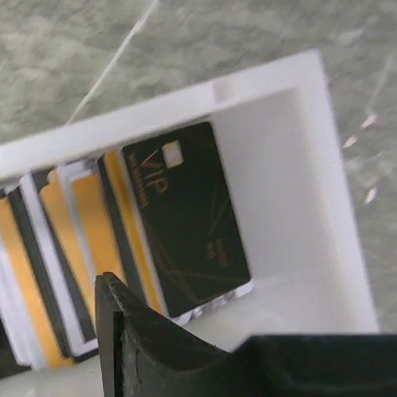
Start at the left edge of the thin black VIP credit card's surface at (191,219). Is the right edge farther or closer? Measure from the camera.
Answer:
farther
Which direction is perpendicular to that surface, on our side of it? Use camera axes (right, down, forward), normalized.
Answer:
(0.56, -0.01, -0.83)
